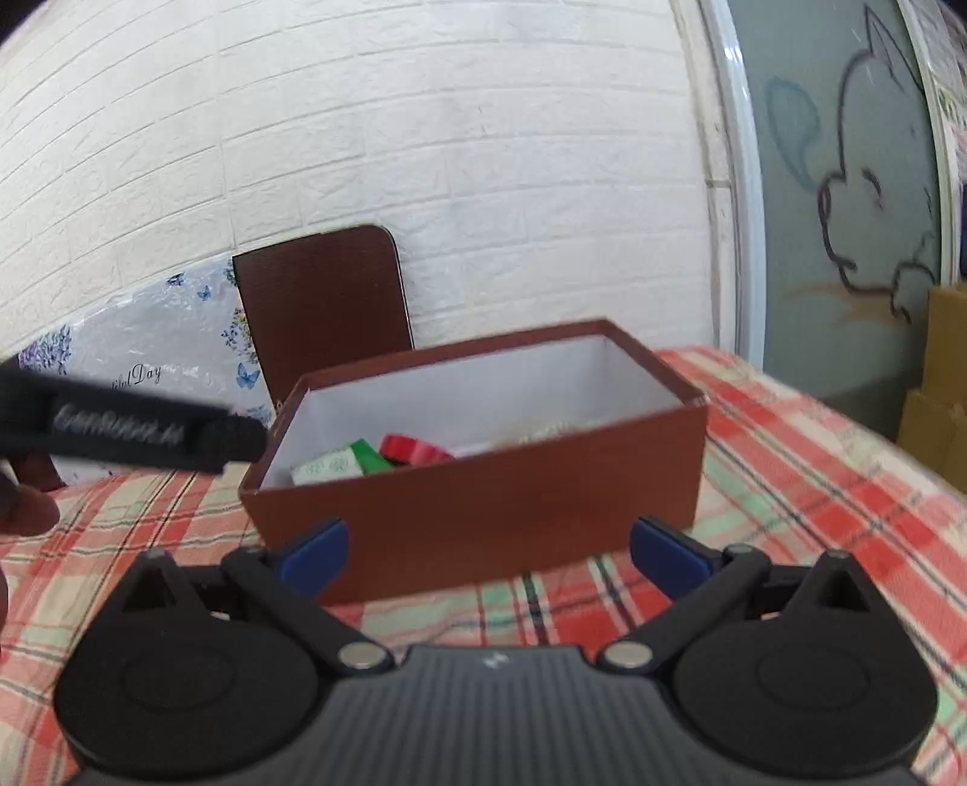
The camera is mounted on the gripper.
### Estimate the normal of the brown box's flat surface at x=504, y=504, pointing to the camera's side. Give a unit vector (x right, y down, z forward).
[0.14, 0.44, -0.89]

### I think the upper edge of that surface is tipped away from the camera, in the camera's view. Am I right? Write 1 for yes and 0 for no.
0

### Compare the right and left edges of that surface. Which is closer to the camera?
left

